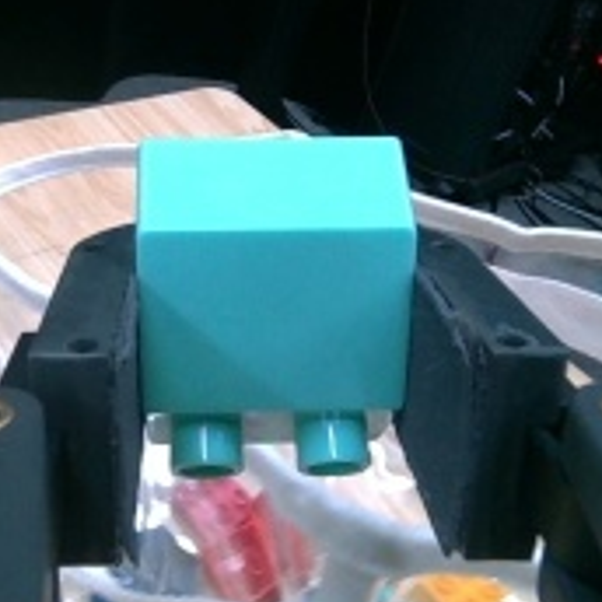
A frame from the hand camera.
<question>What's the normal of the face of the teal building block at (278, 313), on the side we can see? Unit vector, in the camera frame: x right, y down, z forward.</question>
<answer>[0.13, 0.26, -0.96]</answer>
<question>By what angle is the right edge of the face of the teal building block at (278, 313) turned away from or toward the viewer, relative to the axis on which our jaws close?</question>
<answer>0 deg</answer>
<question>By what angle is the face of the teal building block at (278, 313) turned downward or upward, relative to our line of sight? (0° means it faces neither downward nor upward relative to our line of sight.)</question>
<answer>16 deg down</answer>
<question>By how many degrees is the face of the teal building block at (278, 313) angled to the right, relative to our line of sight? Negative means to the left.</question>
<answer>6</answer>
